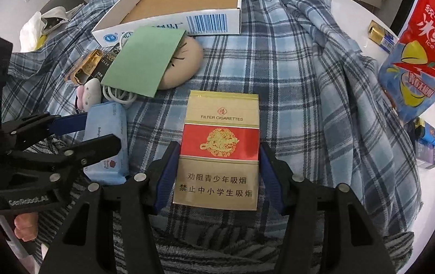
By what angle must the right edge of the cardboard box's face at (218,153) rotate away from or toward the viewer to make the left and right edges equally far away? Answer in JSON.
{"turn": "away", "degrees": 2}
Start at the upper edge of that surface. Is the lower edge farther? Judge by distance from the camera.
nope
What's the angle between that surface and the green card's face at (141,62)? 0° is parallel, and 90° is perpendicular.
7 degrees
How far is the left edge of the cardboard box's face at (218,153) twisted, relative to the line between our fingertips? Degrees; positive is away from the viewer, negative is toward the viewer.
3
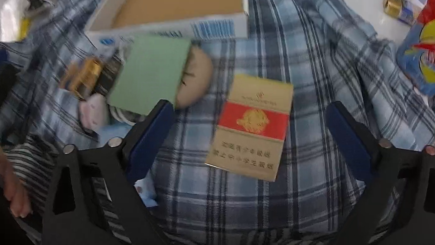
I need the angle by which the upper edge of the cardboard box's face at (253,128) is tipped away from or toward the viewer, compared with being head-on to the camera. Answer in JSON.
{"direction": "away", "degrees": 17}
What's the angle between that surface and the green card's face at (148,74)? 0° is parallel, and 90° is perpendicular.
10 degrees
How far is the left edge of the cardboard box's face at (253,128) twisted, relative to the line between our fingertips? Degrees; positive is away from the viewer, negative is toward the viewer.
2
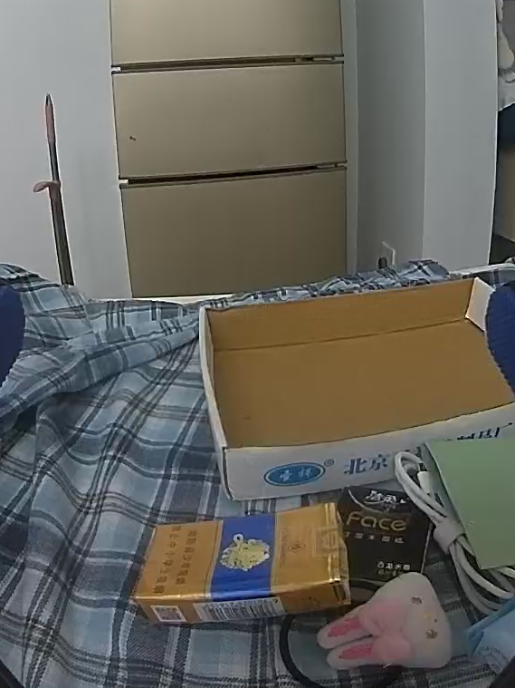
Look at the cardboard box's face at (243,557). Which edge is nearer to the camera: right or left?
the right edge
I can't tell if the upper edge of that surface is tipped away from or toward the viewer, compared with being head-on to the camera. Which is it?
away
